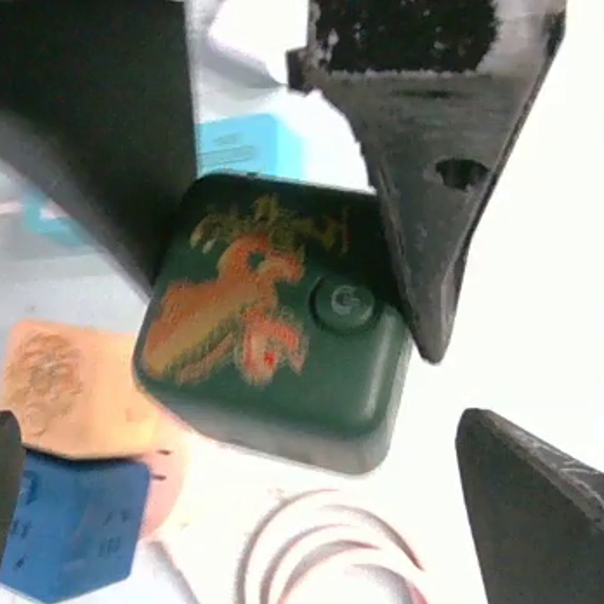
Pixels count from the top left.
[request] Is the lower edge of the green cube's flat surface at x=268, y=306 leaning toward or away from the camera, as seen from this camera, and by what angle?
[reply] toward the camera by 21 deg
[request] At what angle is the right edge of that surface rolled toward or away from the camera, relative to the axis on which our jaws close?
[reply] toward the camera by 11 deg
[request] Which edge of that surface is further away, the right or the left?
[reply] the left edge
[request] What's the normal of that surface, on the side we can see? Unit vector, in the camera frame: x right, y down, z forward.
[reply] (-0.12, -0.35, -0.93)
